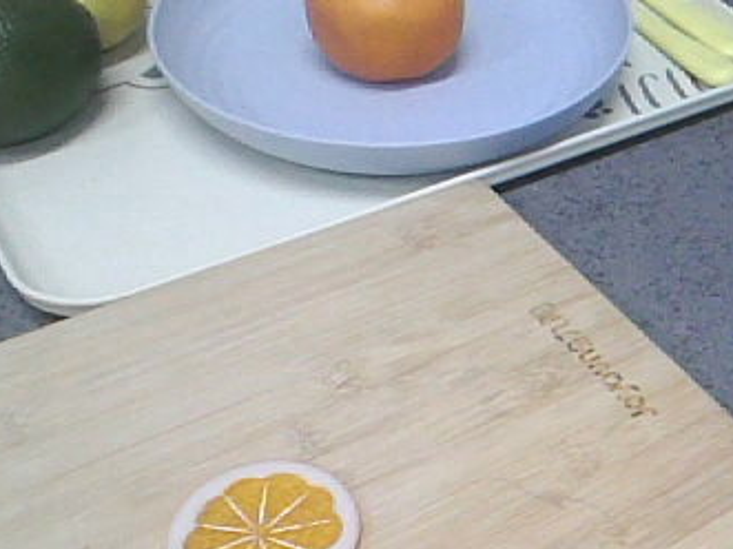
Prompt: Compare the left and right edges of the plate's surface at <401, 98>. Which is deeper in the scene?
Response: the left edge

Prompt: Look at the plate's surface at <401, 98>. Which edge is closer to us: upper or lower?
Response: the lower edge

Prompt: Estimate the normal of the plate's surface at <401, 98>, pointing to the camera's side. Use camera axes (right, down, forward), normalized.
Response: x=-0.12, y=-0.78, z=-0.62

